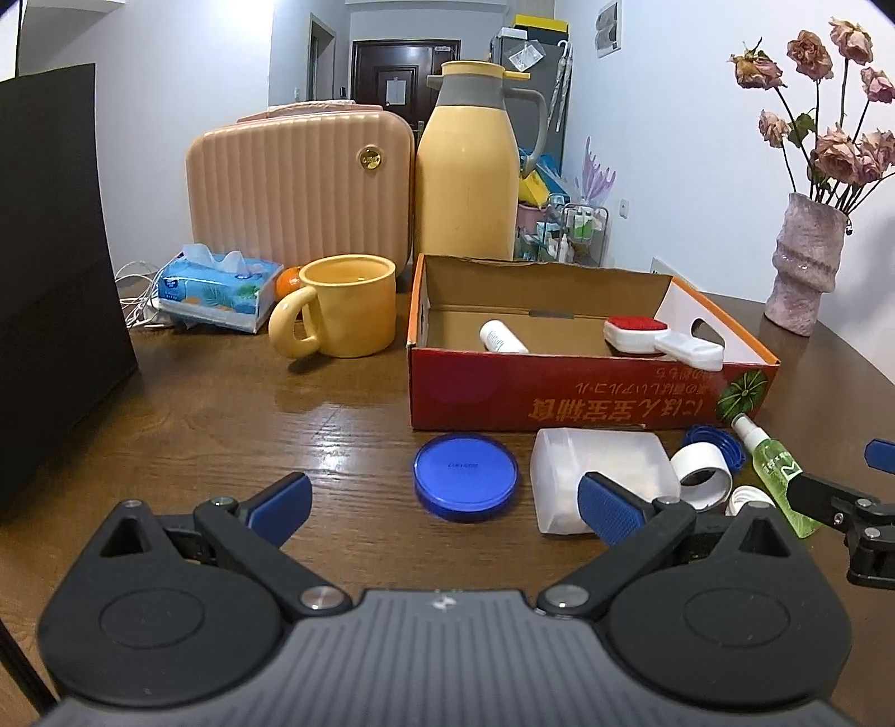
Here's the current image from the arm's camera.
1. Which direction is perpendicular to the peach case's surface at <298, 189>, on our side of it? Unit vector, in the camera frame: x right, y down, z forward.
[0.05, 0.51, -0.86]
